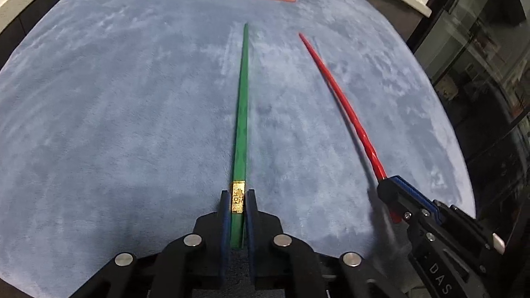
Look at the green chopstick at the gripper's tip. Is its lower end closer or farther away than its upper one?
Closer.
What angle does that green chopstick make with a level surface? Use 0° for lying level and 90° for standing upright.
3 degrees.
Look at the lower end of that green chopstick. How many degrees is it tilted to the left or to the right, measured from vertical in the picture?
3 degrees left.
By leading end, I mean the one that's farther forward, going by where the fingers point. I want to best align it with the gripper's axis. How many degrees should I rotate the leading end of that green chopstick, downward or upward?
Turn it 40 degrees down.
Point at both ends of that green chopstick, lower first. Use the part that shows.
236,248 and 245,23
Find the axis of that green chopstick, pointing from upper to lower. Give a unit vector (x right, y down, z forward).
(0.02, 0.85, -0.53)
